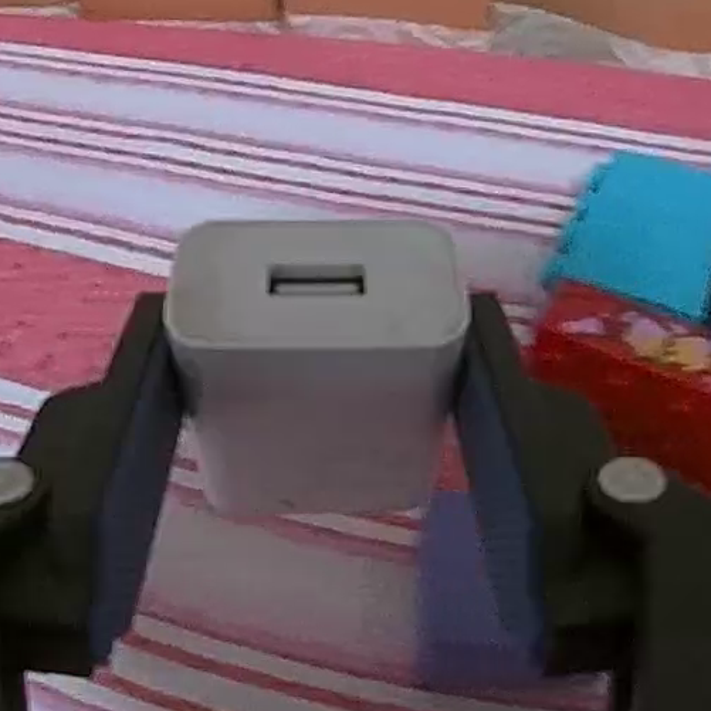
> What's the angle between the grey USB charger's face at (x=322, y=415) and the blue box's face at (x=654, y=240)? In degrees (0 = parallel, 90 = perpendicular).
87 degrees.
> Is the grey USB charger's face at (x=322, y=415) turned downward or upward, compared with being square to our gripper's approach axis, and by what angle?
19 degrees down.
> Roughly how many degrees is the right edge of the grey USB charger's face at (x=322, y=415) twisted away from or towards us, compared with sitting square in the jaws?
0 degrees.
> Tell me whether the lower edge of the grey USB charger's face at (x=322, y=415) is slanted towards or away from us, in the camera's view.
Away.
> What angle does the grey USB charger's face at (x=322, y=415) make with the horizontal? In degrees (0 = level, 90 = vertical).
87 degrees.
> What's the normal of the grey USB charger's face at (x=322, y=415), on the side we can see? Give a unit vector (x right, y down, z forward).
(0.04, 0.78, -0.63)
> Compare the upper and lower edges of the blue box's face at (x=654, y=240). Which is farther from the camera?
Upper.
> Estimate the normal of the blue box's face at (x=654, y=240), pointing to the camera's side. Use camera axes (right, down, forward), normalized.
(0.02, -0.67, -0.74)
